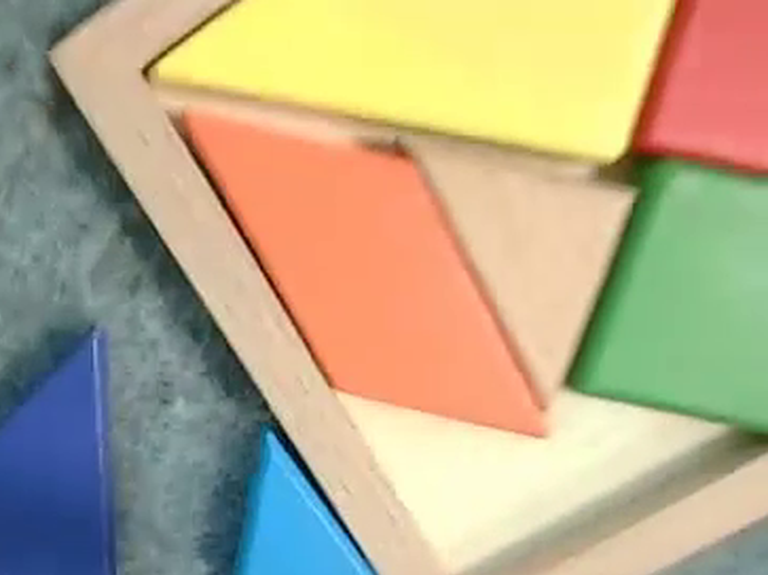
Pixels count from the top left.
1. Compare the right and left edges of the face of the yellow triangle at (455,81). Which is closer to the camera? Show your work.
Normal (right, down, forward): x=0.17, y=0.06, z=-0.98
Result: left
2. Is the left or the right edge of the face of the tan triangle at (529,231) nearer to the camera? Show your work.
Normal (right, down, forward): x=0.16, y=0.03, z=-0.99
Result: left
